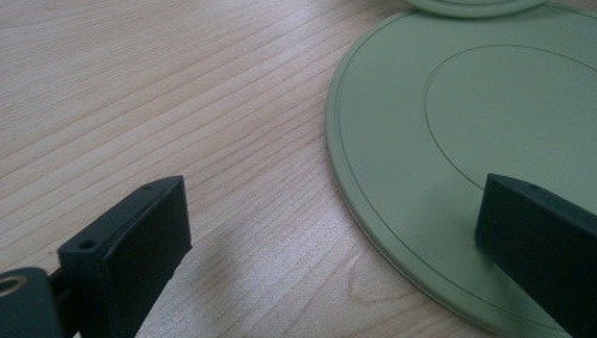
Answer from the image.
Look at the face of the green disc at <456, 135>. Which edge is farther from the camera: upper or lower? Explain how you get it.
Normal (right, down, forward): (-0.03, -0.47, -0.88)
Result: Upper.

